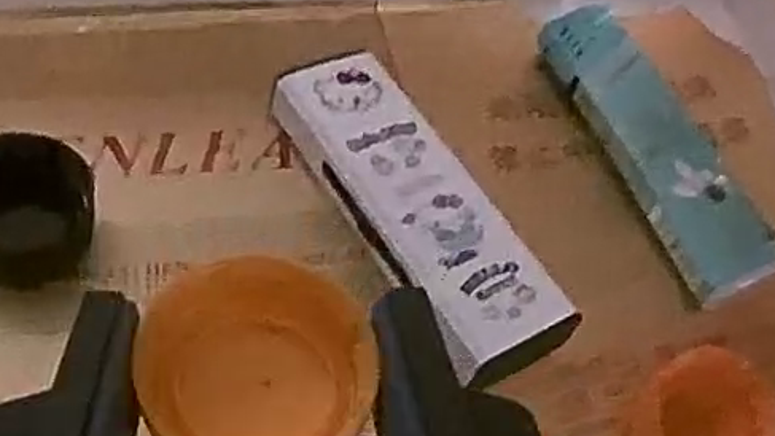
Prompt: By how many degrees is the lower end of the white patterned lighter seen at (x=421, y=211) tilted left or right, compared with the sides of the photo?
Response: 38 deg right.

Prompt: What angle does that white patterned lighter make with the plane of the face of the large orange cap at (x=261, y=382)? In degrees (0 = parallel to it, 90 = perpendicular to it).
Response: 18 deg.

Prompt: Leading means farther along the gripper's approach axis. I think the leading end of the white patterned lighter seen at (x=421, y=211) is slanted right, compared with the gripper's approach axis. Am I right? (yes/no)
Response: No.

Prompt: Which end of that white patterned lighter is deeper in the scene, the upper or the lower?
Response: Upper.

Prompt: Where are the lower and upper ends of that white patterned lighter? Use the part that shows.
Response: (x=538, y=362) and (x=302, y=59)

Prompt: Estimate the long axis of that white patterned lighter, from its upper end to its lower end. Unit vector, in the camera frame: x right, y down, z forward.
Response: (0.55, 0.72, -0.42)

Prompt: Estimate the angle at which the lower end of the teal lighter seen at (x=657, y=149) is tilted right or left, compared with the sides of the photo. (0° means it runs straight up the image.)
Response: 33 deg right.

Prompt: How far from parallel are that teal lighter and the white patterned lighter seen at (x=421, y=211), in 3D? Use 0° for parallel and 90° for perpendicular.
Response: 11 deg.

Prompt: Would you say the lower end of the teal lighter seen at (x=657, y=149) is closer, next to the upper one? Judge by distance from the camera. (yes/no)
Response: Yes.

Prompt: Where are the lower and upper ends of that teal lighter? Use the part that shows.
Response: (x=746, y=293) and (x=563, y=8)

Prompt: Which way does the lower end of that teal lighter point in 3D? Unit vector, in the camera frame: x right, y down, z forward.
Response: (0.37, 0.81, -0.46)

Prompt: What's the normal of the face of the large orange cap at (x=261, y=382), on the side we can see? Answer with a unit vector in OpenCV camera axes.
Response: (0.20, -0.27, -0.94)

